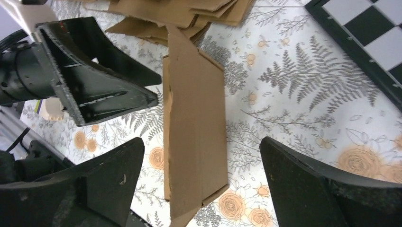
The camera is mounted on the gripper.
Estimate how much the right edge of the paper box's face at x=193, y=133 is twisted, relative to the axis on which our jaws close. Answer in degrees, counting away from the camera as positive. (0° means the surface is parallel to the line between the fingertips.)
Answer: 64
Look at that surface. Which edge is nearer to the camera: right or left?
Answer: The left edge
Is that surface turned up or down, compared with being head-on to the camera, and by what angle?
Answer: Up by 3 degrees
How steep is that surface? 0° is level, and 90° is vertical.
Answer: 87 degrees
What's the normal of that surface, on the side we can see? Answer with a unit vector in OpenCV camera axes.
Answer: [0.89, -0.08, -0.46]
